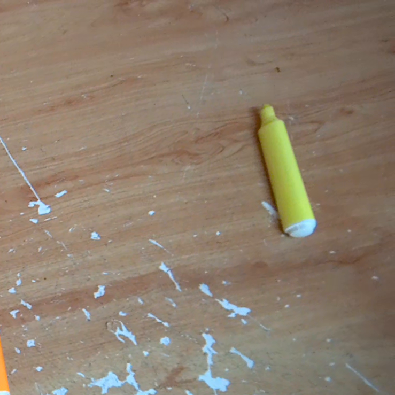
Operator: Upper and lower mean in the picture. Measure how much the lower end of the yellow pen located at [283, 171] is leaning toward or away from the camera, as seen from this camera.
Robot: toward by 37 degrees
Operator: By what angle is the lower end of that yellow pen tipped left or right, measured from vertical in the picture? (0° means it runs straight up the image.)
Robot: right by 16 degrees
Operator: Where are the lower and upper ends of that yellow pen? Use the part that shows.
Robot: [302, 237] and [263, 105]
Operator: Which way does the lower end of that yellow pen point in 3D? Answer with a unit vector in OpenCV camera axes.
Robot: (0.18, 0.79, -0.59)
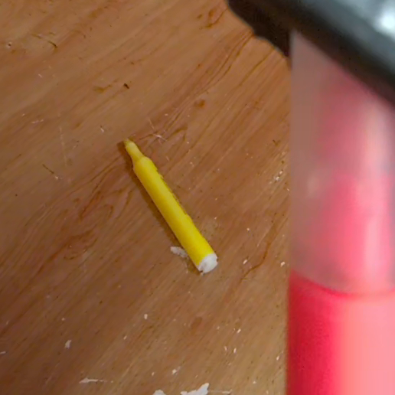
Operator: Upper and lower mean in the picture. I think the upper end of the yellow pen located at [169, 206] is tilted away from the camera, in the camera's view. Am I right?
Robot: yes
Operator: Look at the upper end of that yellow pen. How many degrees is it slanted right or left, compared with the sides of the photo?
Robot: left by 33 degrees
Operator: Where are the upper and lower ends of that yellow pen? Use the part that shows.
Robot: [125, 140] and [211, 270]
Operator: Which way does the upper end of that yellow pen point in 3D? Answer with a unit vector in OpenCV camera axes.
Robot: (-0.52, -0.71, 0.47)
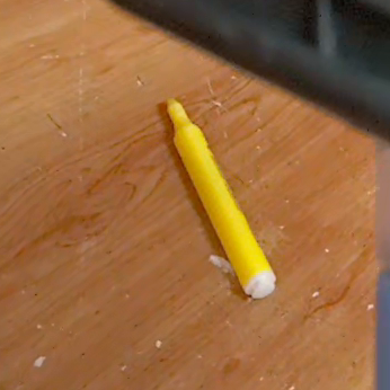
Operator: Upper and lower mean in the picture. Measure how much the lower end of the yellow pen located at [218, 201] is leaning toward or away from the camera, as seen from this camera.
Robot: toward by 35 degrees
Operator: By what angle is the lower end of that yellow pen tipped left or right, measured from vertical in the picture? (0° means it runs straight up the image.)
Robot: right by 26 degrees
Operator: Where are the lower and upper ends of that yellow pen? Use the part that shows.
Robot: [266, 297] and [169, 102]
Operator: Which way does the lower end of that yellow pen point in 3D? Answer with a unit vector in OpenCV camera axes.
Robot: (0.36, 0.73, -0.58)
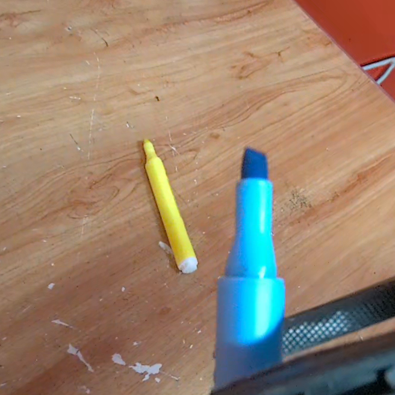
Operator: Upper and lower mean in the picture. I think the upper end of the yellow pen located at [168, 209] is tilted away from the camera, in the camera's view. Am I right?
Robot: yes
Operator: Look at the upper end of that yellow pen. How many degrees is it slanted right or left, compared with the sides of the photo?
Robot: left by 18 degrees
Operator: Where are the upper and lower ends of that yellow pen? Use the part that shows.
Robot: [145, 140] and [189, 273]
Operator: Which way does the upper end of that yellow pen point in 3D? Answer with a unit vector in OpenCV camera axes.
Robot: (-0.30, -0.77, 0.56)
